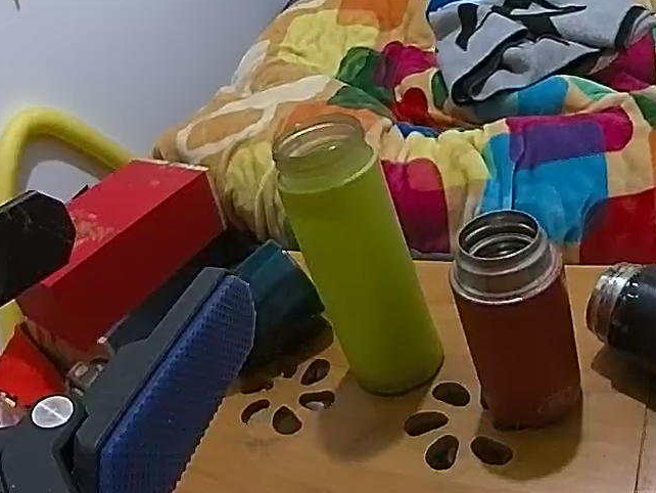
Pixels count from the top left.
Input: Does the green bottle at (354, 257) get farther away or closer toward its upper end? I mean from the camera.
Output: closer
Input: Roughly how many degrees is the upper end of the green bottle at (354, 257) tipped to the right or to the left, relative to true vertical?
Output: 0 degrees
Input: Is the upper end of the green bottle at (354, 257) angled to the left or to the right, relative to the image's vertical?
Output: left
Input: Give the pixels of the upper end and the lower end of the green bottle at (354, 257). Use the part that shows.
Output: (309, 120) and (406, 391)
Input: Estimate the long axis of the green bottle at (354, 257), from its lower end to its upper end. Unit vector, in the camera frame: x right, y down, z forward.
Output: [-0.30, -0.81, -0.50]
